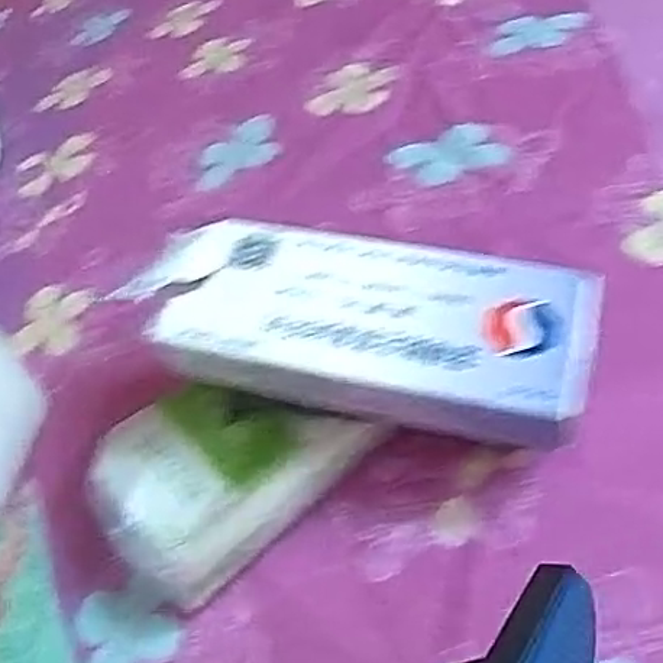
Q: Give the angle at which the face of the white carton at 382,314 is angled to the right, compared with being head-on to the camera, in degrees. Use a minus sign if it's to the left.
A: -4
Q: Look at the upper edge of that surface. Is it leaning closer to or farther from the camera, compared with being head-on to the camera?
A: farther
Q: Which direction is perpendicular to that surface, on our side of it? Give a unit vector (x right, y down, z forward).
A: (-0.11, -0.61, -0.79)
